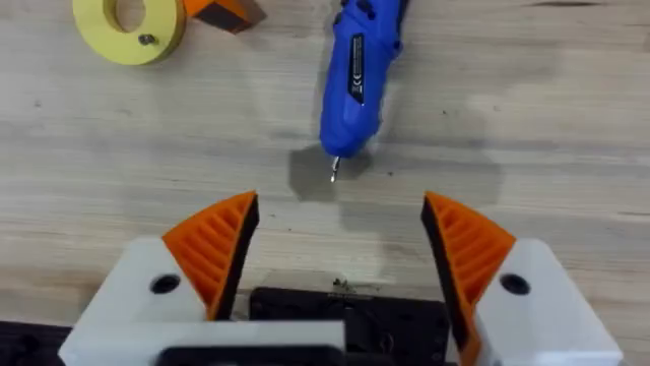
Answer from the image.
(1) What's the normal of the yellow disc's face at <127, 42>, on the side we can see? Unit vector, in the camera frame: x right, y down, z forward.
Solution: x=-0.07, y=0.29, z=-0.95
